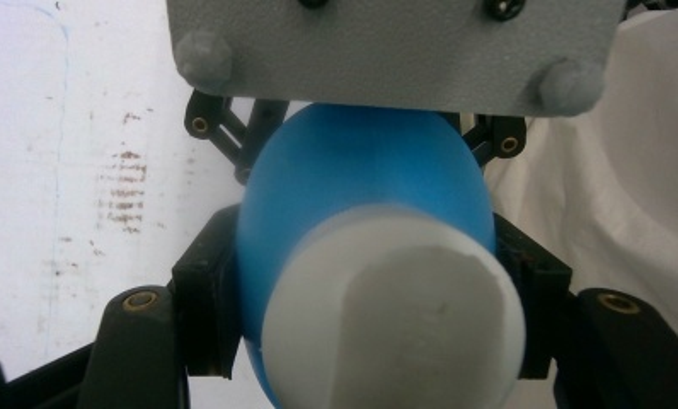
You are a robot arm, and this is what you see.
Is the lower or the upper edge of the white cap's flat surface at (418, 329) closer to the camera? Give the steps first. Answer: Normal (right, down, forward): (0.08, 0.11, -0.99)
Result: Upper
